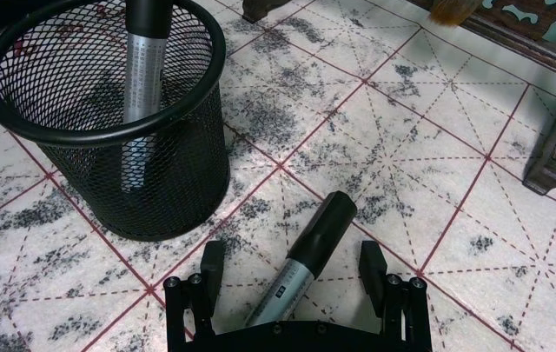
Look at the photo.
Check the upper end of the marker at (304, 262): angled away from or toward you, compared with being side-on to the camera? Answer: away
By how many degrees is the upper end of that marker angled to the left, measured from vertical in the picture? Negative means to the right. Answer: -33
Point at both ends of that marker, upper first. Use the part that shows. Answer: (347, 195) and (256, 334)
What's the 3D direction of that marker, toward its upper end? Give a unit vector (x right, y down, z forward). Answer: x=0.58, y=-0.70, z=0.41
